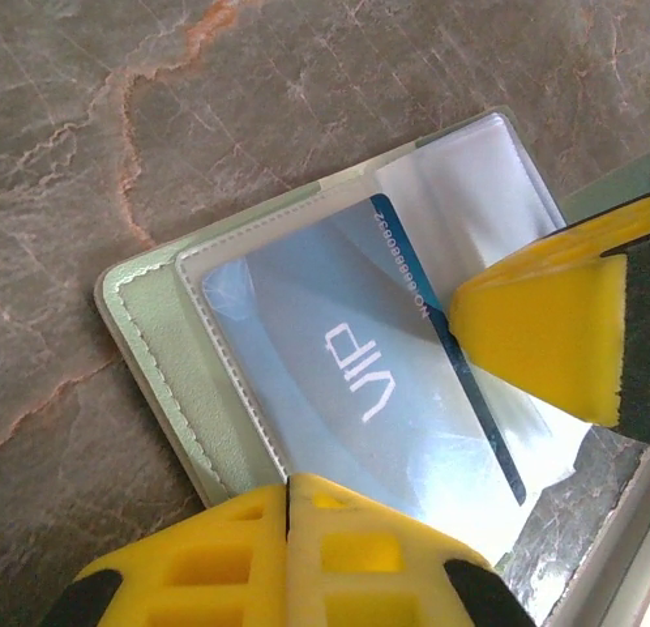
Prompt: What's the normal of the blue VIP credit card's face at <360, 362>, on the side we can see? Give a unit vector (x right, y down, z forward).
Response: [0.55, -0.20, -0.81]

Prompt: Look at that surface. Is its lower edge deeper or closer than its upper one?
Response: Closer.

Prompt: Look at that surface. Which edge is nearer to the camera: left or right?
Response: Left.

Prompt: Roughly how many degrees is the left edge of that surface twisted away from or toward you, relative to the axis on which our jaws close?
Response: 31° toward.

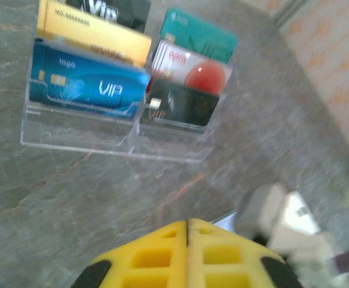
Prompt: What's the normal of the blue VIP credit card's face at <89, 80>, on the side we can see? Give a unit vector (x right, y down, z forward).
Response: [0.31, 0.66, -0.69]

